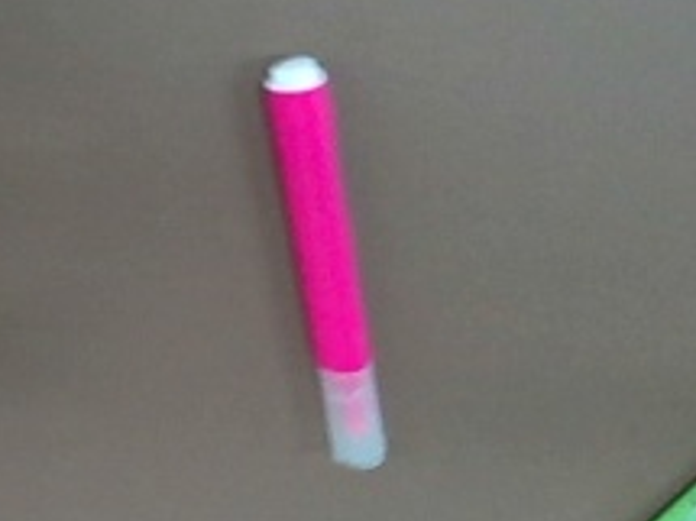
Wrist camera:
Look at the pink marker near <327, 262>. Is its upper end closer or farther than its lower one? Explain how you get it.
Ends: upper <292, 58>; lower <360, 468>
Axis, lower to upper (right, down, forward): [-0.13, -0.87, -0.48]
Result: closer

